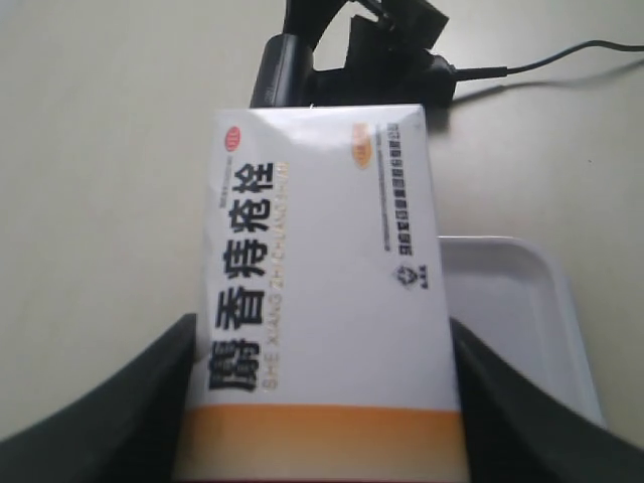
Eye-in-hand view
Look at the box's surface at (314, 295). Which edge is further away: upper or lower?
The upper edge
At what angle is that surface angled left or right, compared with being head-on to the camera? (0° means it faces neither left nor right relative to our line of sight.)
0 deg
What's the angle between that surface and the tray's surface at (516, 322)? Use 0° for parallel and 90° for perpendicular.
12 deg
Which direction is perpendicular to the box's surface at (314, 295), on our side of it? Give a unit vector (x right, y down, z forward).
[0.02, -0.44, -0.90]
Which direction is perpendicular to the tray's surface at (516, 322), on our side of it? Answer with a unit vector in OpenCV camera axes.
[-0.15, -0.56, -0.82]
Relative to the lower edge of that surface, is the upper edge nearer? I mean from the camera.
Nope
